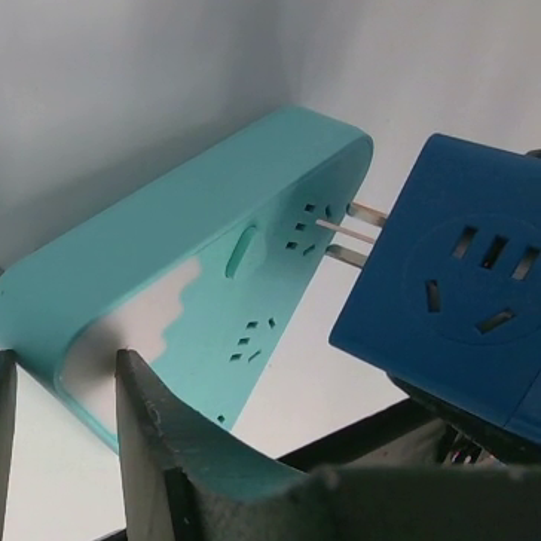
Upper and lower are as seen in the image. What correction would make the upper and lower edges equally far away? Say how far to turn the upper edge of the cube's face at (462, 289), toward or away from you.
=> Turn it toward me by 6°.
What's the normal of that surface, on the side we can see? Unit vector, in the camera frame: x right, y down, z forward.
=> [-0.32, -0.13, -0.94]
